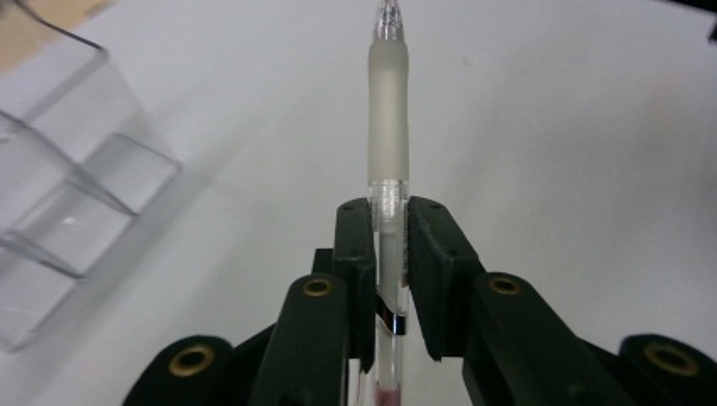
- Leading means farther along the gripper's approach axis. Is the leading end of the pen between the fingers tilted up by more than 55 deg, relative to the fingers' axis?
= Yes.
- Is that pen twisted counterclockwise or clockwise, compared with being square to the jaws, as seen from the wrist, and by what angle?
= 1 deg counterclockwise.
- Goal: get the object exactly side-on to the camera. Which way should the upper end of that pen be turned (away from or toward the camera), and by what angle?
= Turn it 3 deg toward the camera.
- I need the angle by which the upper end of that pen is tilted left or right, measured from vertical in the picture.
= 0 deg.
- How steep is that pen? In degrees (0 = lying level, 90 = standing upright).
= 25 deg.
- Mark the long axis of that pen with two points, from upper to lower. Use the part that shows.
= 388,0 and 391,405
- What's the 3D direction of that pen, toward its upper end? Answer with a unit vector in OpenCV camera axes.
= x=0.00, y=-1.00, z=0.05
